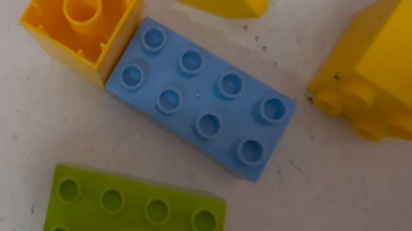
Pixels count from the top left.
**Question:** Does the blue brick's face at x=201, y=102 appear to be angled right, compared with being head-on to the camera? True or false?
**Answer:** true

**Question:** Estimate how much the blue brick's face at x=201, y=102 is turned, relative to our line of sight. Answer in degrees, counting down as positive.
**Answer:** -7

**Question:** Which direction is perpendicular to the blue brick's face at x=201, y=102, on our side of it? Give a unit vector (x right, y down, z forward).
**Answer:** x=0.20, y=-0.09, z=-0.98

